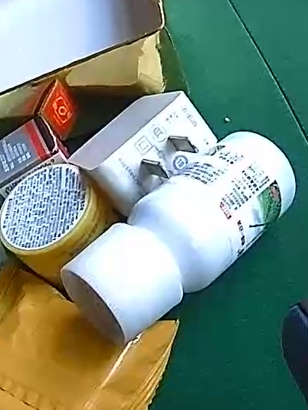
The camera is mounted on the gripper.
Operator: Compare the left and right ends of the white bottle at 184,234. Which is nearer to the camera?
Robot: The left end.
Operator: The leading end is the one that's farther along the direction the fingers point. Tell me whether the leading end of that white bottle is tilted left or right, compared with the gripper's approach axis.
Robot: Right.
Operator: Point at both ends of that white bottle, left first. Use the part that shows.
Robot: 87,318 and 276,147
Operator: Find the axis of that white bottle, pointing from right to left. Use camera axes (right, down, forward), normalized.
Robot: [-0.70, 0.58, -0.42]
